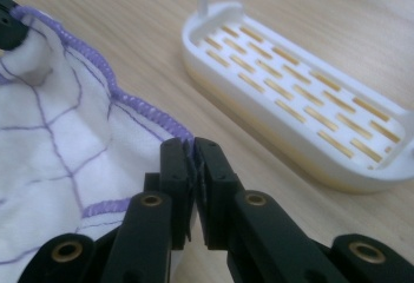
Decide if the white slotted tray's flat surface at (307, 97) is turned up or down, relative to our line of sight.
Up.
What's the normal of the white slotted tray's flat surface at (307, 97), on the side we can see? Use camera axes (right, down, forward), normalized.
x=0.05, y=-0.46, z=-0.89
